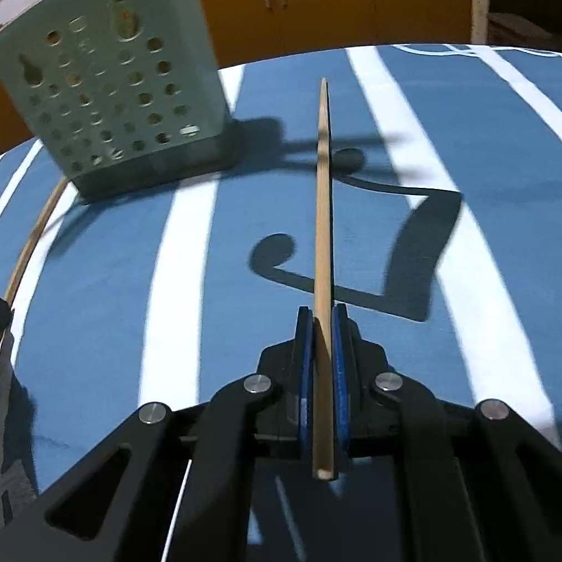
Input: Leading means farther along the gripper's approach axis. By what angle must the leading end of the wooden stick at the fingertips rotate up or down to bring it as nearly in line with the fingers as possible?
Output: turn it 34° down
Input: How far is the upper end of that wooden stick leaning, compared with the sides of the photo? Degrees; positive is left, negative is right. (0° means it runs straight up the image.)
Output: 0
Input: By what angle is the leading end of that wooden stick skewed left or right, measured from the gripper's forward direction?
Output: 0°
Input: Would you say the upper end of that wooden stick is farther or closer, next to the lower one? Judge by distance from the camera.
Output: farther
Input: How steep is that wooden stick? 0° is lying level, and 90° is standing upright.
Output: 1°
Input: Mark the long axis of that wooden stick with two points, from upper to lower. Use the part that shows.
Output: [323, 78] and [323, 480]
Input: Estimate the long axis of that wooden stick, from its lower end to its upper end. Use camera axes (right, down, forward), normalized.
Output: [0.07, -0.84, 0.54]
